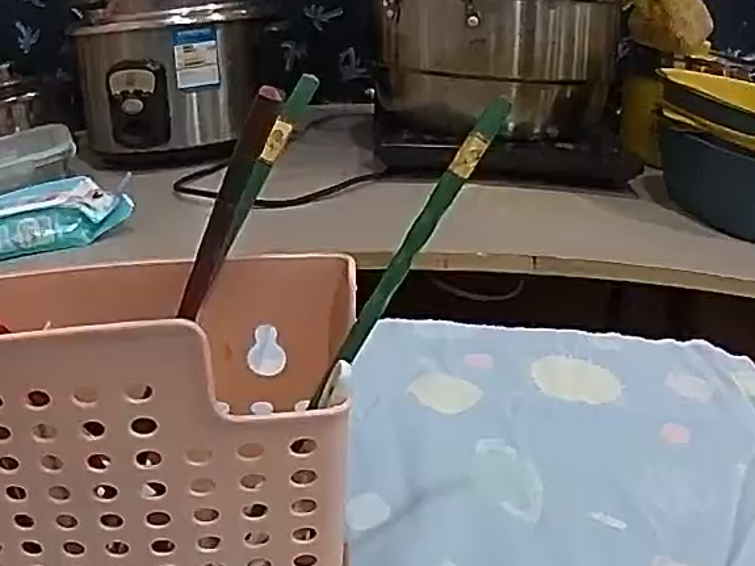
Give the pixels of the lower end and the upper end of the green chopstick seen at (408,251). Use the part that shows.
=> (313,410) and (506,96)
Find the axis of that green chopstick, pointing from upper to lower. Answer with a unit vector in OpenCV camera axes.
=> x=-0.50, y=0.86, z=0.02
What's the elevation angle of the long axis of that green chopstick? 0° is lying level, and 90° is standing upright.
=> 54°
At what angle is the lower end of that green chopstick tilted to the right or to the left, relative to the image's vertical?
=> 32° to the left
